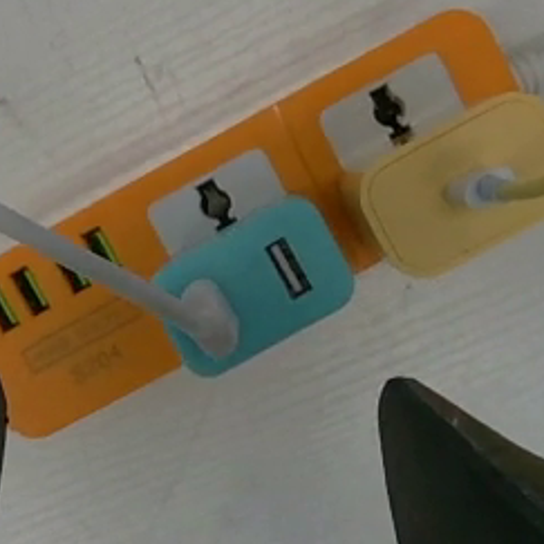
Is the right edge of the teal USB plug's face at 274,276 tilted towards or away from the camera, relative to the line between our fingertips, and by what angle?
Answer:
towards by 4 deg
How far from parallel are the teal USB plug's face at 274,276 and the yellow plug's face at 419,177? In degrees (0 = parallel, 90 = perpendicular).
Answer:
9 deg
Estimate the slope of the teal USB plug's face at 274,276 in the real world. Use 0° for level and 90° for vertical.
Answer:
11 deg
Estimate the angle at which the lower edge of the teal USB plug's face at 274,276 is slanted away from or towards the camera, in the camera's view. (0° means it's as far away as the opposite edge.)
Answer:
towards by 4 deg
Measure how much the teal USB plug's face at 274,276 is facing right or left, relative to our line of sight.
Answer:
right by 1 deg
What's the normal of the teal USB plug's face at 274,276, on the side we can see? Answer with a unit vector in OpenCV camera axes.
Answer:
[0.02, -0.08, -1.00]
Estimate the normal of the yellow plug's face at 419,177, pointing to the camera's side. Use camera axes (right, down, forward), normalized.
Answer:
[0.02, 0.08, -1.00]
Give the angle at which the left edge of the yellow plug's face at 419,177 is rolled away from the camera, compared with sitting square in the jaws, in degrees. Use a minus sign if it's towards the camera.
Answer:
3
